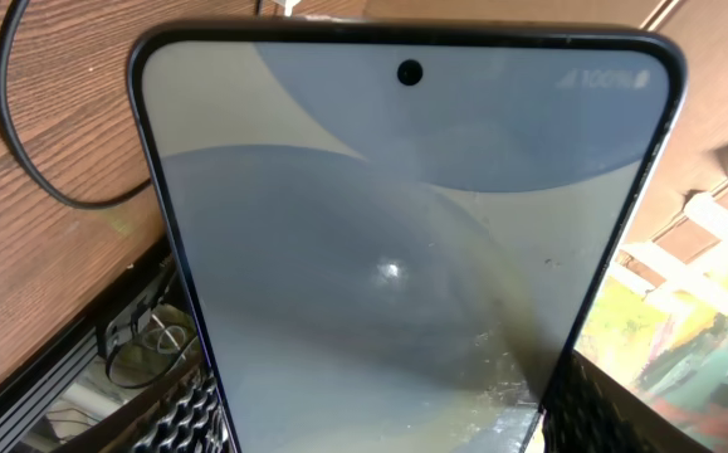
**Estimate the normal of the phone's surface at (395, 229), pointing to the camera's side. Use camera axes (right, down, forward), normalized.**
(-0.02, 0.53, -0.85)

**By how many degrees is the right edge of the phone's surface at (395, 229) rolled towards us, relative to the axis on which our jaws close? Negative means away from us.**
0

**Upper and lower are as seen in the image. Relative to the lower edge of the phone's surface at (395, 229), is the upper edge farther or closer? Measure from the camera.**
Closer

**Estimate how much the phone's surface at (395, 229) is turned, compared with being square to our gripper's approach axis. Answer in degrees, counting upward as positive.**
-6

